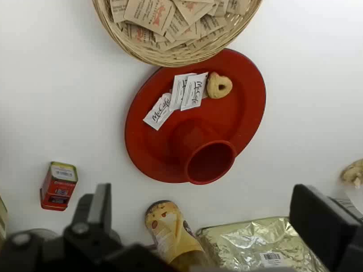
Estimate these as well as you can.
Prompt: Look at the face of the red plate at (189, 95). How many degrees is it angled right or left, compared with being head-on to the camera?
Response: 28° right

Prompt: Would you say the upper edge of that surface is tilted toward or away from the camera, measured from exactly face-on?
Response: Toward the camera

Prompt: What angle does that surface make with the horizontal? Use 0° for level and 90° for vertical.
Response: 3°

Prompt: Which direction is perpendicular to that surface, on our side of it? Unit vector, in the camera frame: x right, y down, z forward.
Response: x=0.41, y=0.48, z=-0.77

